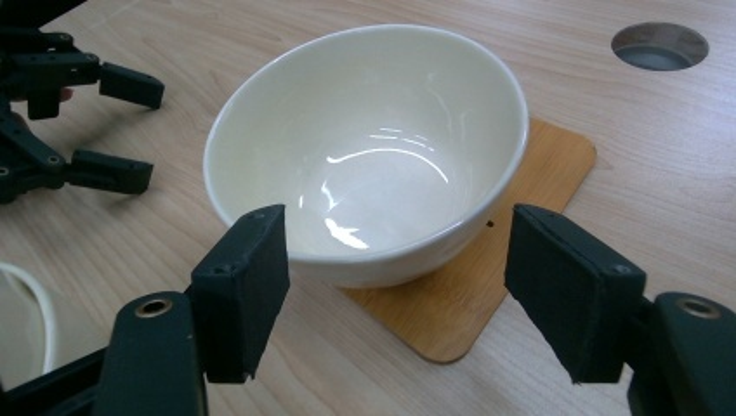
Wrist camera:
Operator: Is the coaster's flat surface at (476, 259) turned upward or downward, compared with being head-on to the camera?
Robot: Upward.
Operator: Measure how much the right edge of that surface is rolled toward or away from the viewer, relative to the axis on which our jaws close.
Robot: Toward the viewer by 11 degrees.
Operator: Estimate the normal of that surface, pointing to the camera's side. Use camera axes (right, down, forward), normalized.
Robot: (-0.18, -0.55, -0.82)
